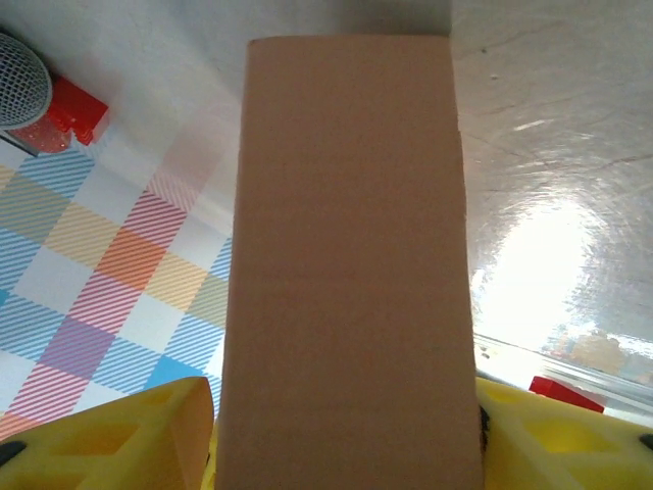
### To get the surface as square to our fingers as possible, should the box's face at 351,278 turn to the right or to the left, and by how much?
turn it to the right by 2 degrees

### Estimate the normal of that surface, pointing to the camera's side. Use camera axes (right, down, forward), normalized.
[-0.03, -0.20, -0.98]

